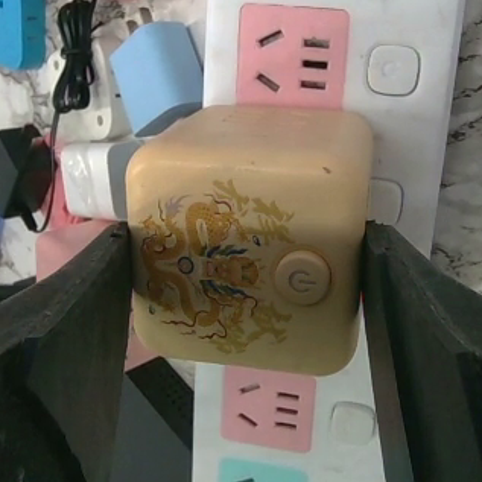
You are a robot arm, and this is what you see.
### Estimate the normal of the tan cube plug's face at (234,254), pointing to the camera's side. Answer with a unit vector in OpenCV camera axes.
[-0.25, 0.36, -0.90]

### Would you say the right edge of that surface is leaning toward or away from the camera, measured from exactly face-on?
Toward the camera

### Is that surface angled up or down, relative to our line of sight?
Down

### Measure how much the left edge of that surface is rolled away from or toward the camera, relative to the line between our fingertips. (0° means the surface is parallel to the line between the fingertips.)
10 degrees away from the camera

